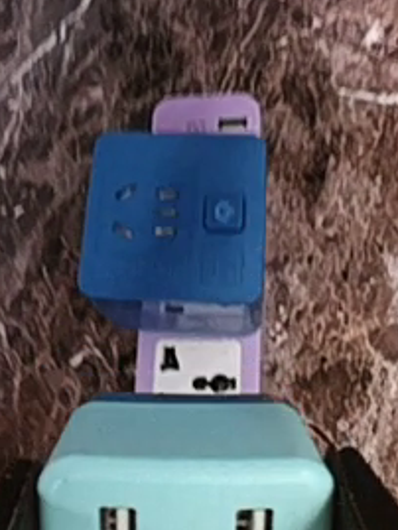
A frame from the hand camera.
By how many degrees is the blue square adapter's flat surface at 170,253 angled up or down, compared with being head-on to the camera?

16° up

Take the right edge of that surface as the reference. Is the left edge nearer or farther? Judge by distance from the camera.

farther

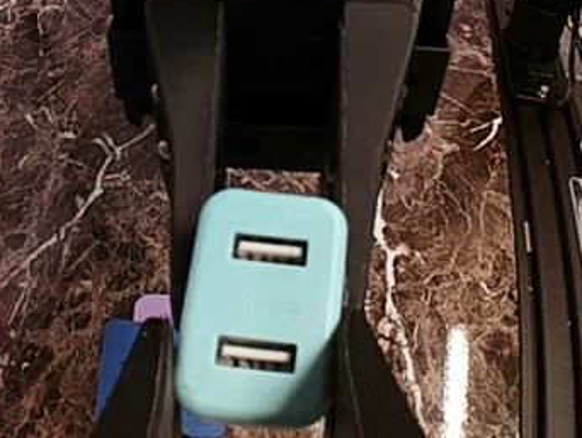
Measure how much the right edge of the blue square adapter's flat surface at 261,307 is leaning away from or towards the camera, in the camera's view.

2° away from the camera

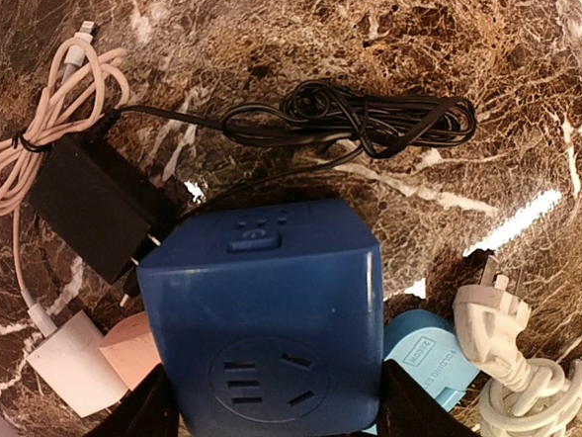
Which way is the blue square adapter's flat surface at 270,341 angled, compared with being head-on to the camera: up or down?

down

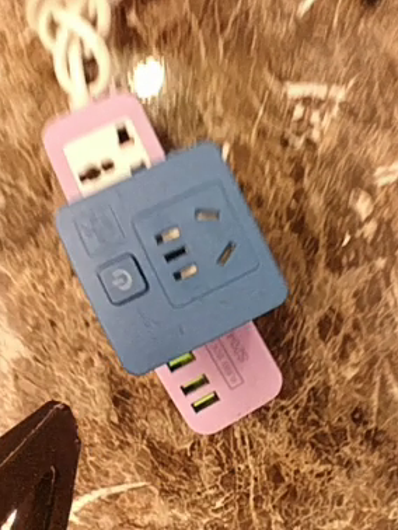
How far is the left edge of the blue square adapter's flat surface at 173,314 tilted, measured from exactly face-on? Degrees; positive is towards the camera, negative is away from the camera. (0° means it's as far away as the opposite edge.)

3

